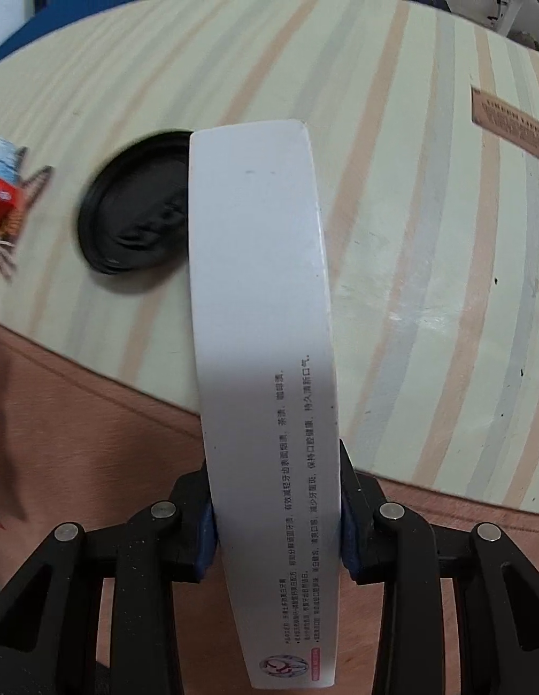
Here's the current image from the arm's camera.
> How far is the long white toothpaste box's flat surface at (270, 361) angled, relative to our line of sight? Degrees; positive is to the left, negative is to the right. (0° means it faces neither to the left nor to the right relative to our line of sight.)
3
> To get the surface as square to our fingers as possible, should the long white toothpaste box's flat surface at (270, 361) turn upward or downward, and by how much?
Turn it down by 11 deg
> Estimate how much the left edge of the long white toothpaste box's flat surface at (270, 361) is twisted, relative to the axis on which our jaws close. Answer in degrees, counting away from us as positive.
3
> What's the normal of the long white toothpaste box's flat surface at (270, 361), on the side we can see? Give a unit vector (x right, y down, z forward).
[-0.06, 0.02, -1.00]
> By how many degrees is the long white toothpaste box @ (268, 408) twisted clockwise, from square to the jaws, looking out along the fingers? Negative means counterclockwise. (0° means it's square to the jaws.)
-5
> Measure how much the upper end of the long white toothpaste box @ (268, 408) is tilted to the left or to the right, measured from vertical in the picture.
Left by 5 deg
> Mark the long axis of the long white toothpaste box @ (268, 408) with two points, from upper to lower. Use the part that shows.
(247, 122) and (295, 690)
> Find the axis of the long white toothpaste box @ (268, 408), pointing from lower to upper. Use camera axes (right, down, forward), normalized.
[-0.08, -1.00, -0.03]
